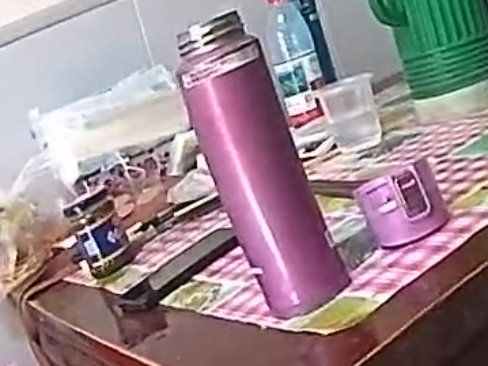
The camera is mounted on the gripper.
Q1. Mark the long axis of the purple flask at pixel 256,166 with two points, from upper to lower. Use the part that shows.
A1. 207,19 and 316,309

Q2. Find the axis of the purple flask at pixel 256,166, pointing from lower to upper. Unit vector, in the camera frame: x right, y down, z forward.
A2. (-0.38, -0.91, -0.16)

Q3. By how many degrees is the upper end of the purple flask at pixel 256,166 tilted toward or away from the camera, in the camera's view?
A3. 9 deg toward the camera.

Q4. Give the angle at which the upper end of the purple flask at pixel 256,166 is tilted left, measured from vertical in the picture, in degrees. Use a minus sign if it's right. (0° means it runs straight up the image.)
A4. 20

